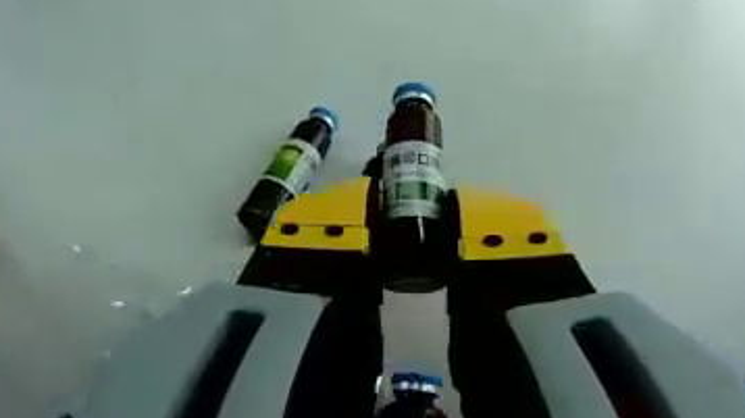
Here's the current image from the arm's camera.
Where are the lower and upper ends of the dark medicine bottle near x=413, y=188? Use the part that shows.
x=412, y=292 and x=415, y=84
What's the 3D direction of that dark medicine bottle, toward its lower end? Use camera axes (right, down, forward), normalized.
[-0.09, 0.82, -0.57]
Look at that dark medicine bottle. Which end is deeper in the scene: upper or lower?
Upper.
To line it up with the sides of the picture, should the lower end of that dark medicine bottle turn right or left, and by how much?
Turn it right by 1°.
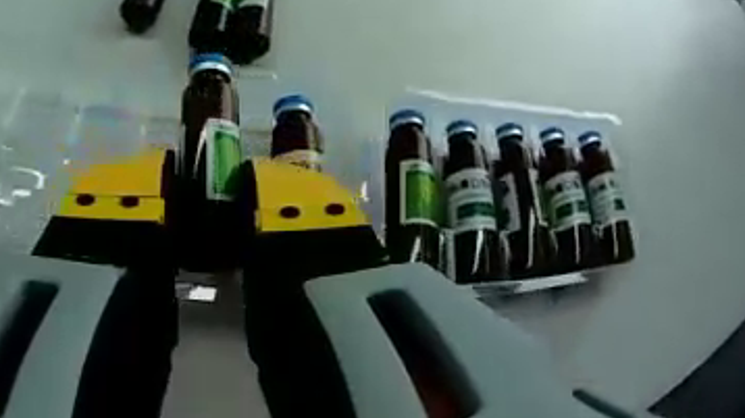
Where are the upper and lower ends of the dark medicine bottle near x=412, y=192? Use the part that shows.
x=405, y=109 and x=414, y=273
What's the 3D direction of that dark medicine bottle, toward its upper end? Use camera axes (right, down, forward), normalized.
[-0.02, -0.89, 0.46]
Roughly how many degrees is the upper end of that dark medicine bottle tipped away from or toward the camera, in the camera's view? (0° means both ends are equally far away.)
Away by 30°.
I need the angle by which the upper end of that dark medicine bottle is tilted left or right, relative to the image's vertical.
Left by 3°.
